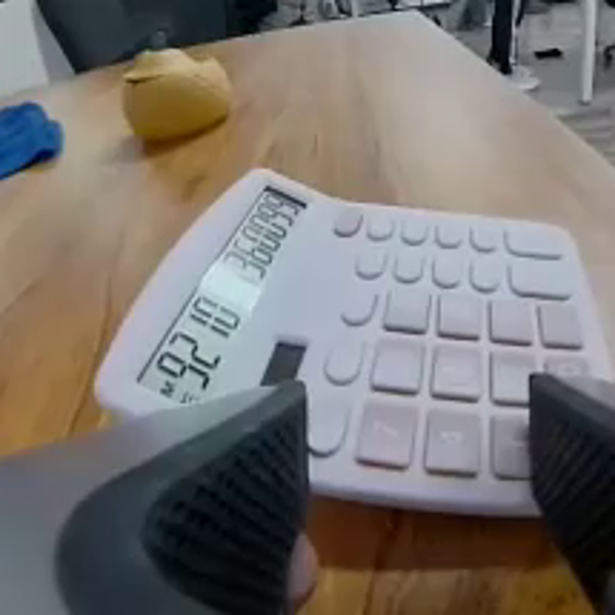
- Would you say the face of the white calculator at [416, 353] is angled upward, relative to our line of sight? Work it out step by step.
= Normal (right, down, forward): x=-0.12, y=-0.60, z=-0.79
Result: yes
